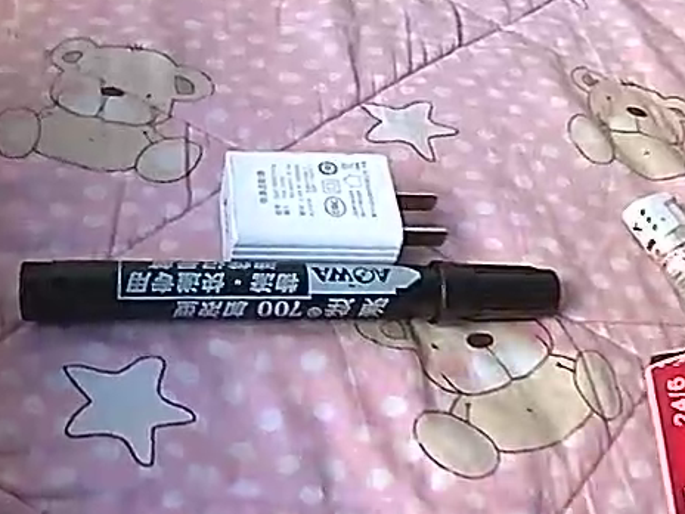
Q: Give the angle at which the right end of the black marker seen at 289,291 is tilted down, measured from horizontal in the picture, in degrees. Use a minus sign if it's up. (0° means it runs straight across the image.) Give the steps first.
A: Ends: right 560,294; left 19,290
Result: 0
